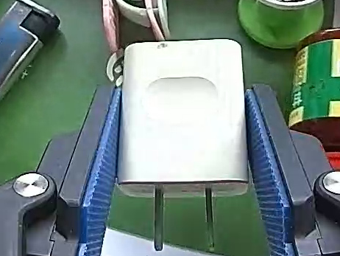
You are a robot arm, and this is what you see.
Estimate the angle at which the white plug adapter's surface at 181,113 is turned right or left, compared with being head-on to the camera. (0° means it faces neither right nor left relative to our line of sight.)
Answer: 4 degrees left.
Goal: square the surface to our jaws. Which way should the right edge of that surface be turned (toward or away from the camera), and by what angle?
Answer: Turn it 4 degrees away from the camera.
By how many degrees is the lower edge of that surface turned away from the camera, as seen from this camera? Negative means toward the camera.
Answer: -21
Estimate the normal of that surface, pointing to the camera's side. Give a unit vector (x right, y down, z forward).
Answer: [-0.08, -0.33, -0.94]
